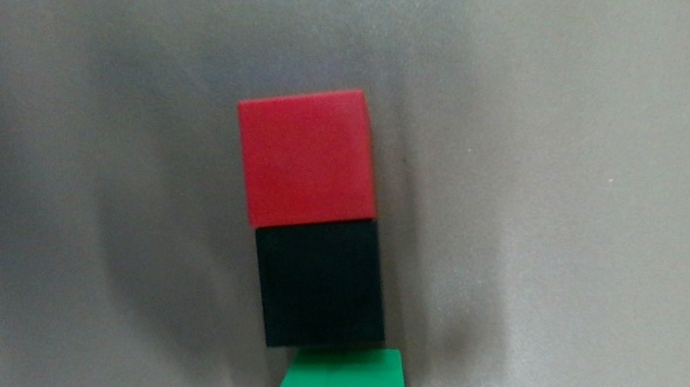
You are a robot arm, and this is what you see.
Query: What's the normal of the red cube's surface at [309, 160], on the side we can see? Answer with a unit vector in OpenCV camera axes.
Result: (-0.10, -0.07, -0.99)
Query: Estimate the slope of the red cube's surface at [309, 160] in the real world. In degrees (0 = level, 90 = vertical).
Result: 0 deg
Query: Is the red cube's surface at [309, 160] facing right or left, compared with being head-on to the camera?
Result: left
